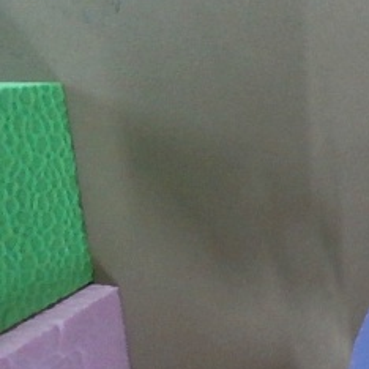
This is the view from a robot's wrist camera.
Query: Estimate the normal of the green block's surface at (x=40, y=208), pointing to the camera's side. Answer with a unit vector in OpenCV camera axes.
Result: (0.87, 0.01, -0.48)
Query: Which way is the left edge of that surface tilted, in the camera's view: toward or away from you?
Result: toward
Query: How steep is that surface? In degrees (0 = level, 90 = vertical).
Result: 90°
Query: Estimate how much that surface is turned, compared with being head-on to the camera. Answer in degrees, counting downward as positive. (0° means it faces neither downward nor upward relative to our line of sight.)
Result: 1
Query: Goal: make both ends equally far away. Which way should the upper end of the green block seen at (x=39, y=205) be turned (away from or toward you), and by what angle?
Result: turn it 5° away from me
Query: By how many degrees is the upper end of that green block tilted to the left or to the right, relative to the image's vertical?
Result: 3° left
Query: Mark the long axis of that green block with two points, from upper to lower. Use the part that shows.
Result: (x=31, y=82) and (x=46, y=326)
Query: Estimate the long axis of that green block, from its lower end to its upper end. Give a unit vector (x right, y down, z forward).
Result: (-0.02, -1.00, -0.06)
